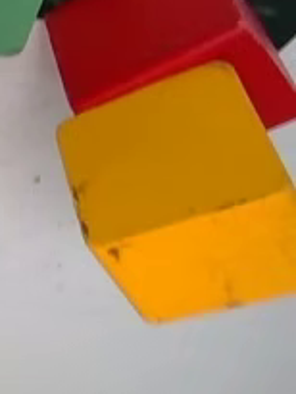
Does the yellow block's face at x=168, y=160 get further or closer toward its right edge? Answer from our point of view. closer
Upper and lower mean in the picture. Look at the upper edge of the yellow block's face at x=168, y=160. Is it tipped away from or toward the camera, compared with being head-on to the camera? away from the camera
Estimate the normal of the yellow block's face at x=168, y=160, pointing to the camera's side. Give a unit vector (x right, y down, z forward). (-0.29, -0.51, -0.81)
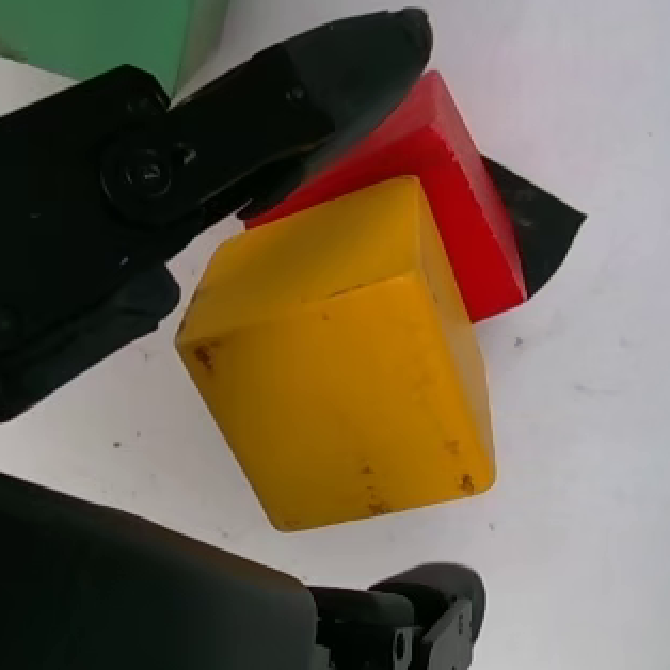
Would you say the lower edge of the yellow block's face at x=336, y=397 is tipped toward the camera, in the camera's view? no
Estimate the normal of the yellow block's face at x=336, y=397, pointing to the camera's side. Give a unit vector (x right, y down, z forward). (-0.08, 0.50, -0.86)
